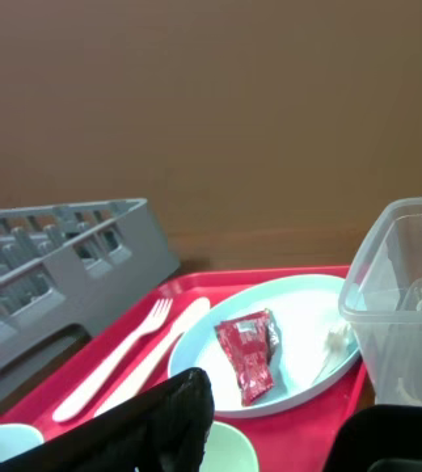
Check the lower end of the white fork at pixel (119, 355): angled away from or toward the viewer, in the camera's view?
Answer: toward
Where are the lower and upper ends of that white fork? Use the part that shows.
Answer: (55, 420) and (172, 300)
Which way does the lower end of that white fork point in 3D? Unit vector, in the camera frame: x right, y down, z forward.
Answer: [-0.45, 0.46, -0.77]
